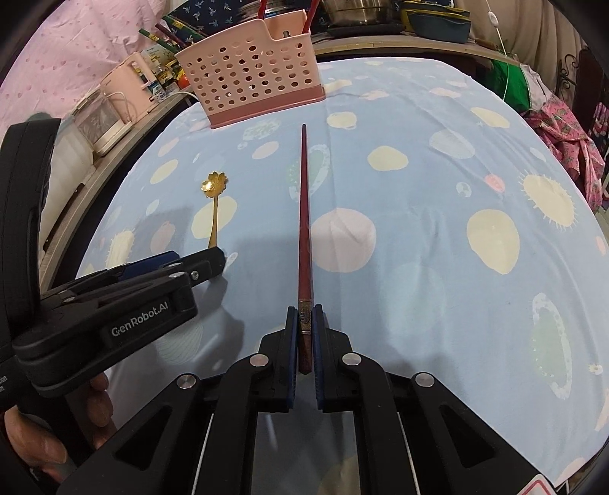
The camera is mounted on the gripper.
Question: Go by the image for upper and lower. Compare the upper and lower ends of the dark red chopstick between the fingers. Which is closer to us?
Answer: lower

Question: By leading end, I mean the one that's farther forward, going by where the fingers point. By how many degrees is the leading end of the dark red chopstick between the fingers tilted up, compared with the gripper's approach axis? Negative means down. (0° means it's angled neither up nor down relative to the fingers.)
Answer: 42

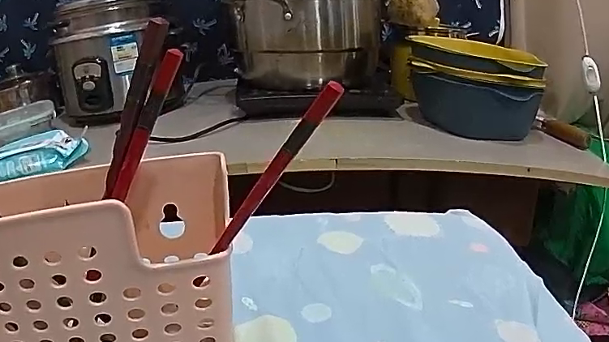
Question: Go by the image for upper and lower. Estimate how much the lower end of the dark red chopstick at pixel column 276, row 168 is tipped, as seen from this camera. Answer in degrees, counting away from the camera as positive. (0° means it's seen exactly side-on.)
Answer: 34

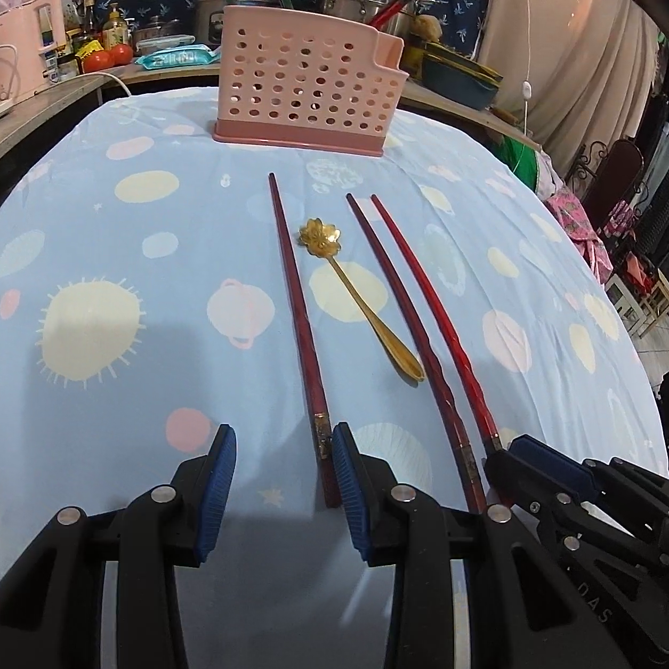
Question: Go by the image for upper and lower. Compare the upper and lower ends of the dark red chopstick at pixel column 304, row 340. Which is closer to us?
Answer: lower

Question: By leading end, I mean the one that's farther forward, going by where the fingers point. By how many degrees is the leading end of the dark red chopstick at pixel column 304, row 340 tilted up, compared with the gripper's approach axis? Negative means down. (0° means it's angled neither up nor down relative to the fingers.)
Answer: 44

